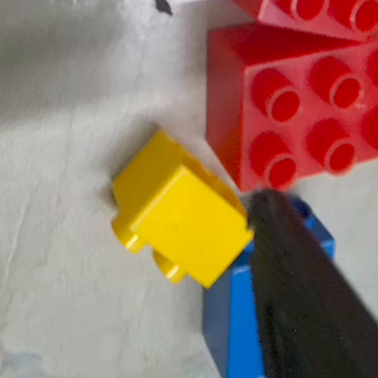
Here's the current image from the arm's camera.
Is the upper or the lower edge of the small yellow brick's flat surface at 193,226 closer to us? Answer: upper
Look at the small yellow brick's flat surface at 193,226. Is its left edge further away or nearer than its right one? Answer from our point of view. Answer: nearer
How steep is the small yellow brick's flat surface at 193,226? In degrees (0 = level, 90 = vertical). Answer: 1°
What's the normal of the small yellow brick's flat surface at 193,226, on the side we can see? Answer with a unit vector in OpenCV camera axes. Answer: (0.36, 0.58, -0.73)
